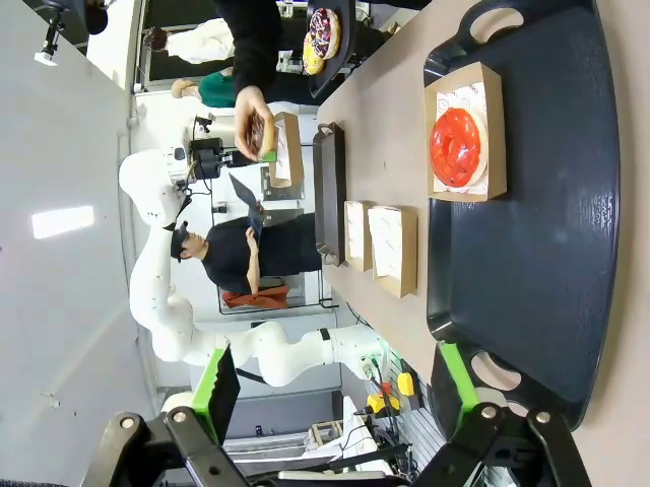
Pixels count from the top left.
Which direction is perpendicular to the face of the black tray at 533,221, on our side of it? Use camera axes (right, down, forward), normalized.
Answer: (-0.97, 0.07, -0.24)
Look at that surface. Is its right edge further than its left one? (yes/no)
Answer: no
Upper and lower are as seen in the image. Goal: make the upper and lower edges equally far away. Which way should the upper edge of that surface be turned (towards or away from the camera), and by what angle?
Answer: turn it 3 degrees away from the camera
